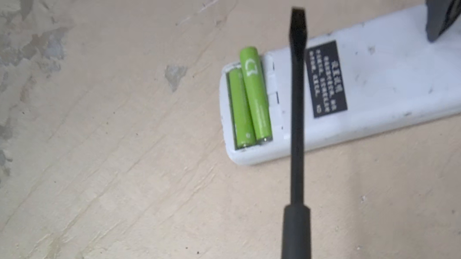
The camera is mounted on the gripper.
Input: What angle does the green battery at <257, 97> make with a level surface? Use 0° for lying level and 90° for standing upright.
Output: 3°.
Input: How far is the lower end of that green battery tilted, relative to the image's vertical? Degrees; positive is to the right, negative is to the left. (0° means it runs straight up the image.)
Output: 10
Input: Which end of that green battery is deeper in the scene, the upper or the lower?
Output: The upper end.
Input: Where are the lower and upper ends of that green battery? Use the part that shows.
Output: <265, 142> and <248, 46>
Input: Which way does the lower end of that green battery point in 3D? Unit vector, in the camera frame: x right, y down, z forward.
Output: x=0.13, y=0.88, z=-0.46
